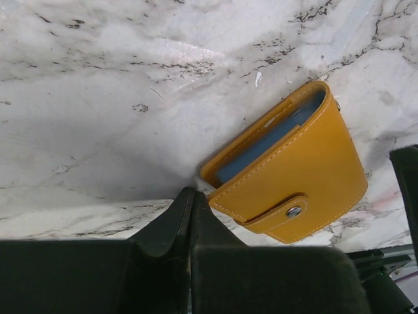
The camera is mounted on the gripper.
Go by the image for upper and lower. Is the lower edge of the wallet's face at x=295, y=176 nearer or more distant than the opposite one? more distant
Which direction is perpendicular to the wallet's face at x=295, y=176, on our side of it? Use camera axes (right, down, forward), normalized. (0.32, 0.62, -0.72)
